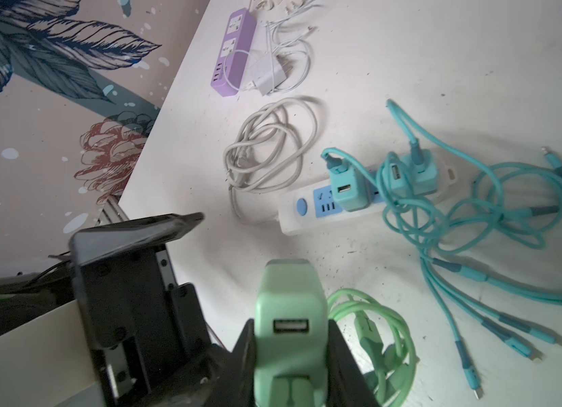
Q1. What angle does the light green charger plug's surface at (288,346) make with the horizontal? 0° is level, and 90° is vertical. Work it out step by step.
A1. Normal (right, down, forward): [-0.01, 0.03, -1.00]
Up: [-0.54, -0.22, -0.81]
Result: 36°

